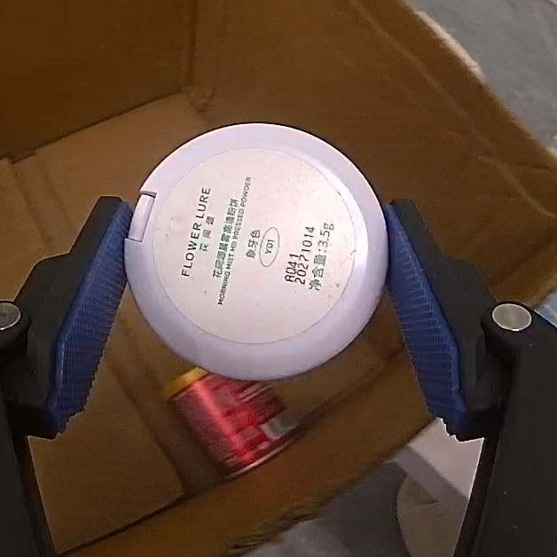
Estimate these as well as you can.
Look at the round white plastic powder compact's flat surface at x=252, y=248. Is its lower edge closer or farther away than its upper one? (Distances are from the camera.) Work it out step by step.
Normal (right, down, forward): x=0.05, y=-0.10, z=-0.99
Result: Closer

